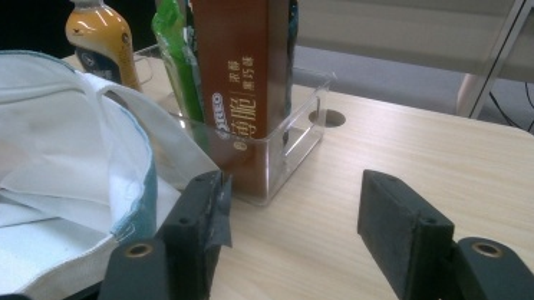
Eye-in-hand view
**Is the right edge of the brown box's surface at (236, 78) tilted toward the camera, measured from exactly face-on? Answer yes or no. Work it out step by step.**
Normal (right, down, forward): (-0.31, 0.53, -0.79)
Result: Yes.

